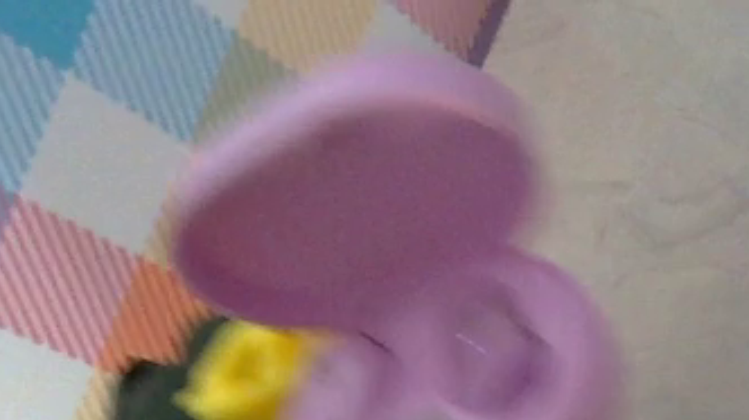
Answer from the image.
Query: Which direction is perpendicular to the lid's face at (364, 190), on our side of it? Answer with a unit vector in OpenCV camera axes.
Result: (0.00, 0.76, -0.65)
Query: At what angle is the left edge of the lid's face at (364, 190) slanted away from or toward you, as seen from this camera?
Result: Away from me by 1°.
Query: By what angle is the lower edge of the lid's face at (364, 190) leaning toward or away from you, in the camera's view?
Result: Away from me by 48°.
